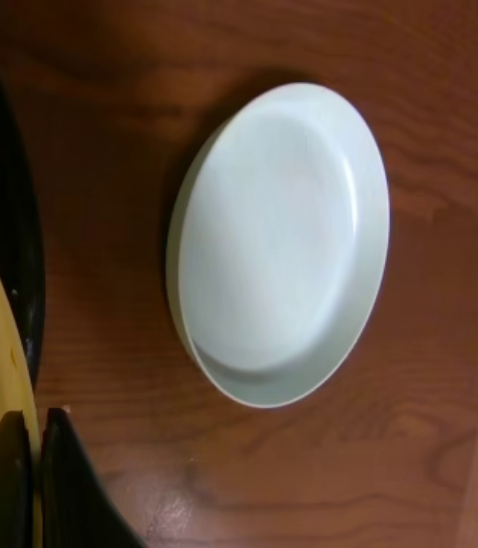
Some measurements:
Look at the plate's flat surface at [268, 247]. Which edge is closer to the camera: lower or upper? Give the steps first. Normal (right, down, forward): [0.76, 0.15, -0.63]
Result: The upper edge.
